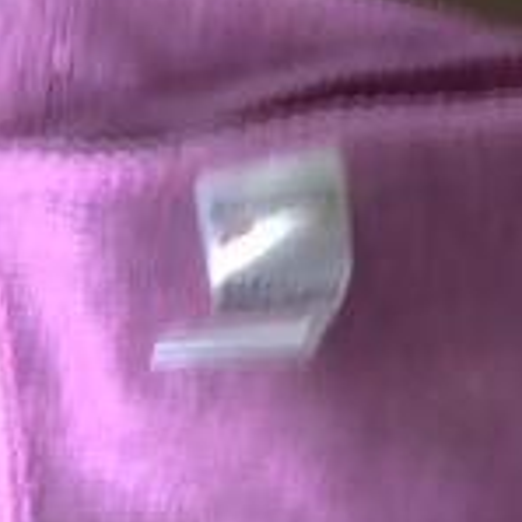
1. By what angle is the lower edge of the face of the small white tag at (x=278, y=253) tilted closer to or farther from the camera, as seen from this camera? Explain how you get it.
Normal (right, down, forward): [-0.17, 0.18, -0.97]
Result: Farther from the camera by 10 degrees
